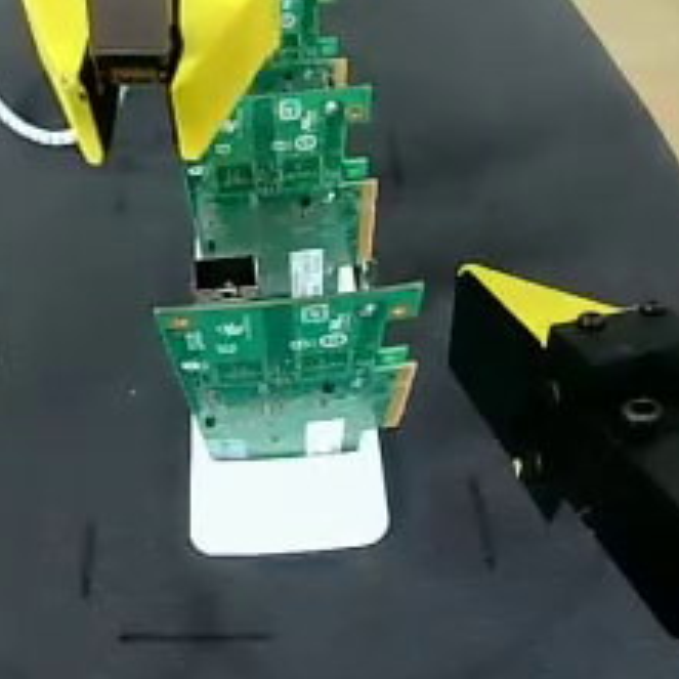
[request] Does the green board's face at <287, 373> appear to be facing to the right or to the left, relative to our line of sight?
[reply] right
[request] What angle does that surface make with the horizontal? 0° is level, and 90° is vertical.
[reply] 90 deg
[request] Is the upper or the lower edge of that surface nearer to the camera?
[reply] upper
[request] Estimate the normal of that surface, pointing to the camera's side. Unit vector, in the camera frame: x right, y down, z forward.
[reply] [0.13, 0.87, -0.47]
